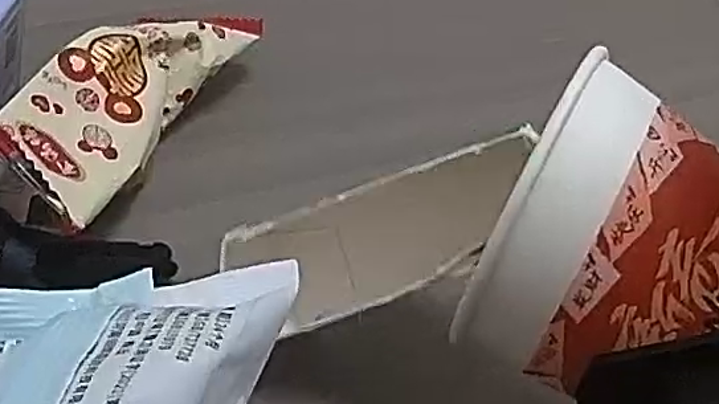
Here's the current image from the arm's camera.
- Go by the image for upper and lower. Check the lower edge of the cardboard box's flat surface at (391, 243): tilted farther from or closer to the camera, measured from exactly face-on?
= closer
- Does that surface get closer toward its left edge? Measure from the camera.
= no
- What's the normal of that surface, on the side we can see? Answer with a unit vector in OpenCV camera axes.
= (-0.22, -0.50, -0.84)
